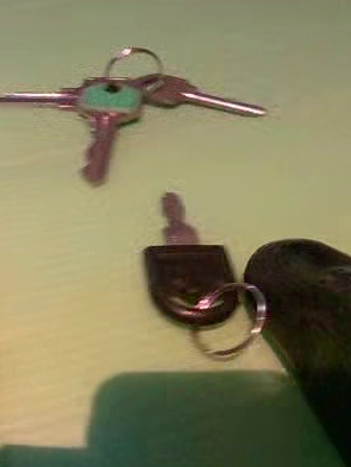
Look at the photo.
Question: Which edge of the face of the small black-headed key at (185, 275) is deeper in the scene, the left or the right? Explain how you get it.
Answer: Normal (right, down, forward): x=0.11, y=-0.69, z=-0.71
Result: Right

